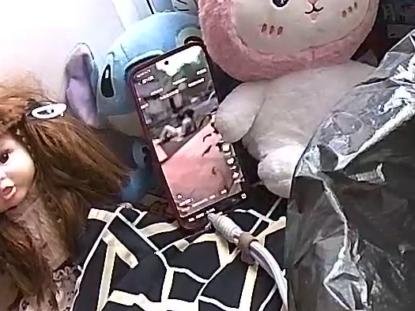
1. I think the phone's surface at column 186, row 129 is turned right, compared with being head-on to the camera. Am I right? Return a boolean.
false
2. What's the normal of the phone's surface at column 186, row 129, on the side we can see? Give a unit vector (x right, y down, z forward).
(-0.21, 0.04, -0.98)
